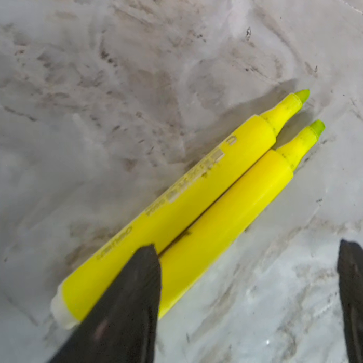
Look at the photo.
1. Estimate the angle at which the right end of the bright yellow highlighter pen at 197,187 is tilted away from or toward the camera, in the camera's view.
Away by 3°
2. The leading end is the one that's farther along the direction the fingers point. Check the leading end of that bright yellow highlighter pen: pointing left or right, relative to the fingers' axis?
Right
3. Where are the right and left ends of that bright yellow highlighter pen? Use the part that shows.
309,91 and 51,312
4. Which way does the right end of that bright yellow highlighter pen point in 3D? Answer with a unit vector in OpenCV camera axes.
x=0.80, y=-0.60, z=0.02
